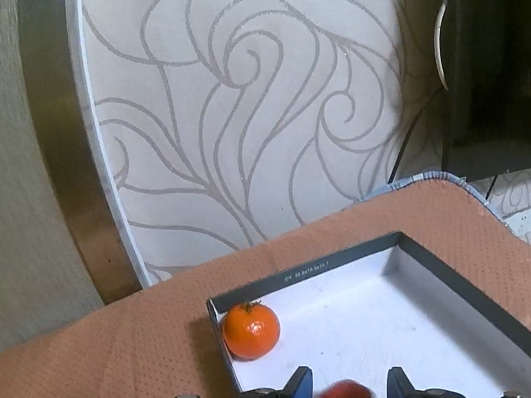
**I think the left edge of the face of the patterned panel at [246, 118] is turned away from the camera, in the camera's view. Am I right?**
no

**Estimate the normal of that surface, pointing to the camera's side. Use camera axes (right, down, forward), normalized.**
x=0.34, y=0.33, z=-0.88

